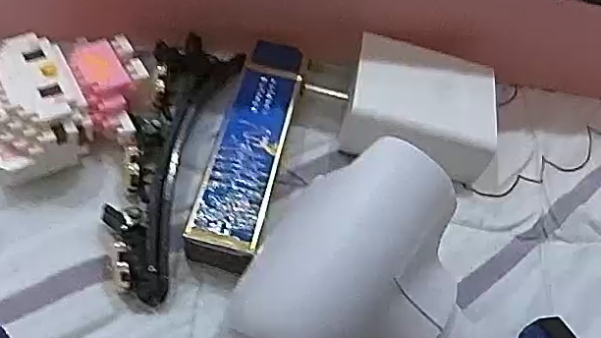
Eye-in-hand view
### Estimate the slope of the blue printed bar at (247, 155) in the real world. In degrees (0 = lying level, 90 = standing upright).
2°

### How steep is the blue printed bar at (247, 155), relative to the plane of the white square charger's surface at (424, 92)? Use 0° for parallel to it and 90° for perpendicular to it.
1°

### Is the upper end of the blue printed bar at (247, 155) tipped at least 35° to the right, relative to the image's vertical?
No

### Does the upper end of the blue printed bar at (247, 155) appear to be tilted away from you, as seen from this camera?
Yes

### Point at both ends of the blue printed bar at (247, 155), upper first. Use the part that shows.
(282, 44) and (211, 267)

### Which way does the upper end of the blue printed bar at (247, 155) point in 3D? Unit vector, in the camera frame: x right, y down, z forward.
(0.21, -0.81, 0.55)

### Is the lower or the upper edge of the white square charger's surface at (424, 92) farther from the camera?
The upper edge

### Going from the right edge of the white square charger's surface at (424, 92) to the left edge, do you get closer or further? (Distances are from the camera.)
Closer

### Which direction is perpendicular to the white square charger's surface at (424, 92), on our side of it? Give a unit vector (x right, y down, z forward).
(0.18, -0.53, -0.83)

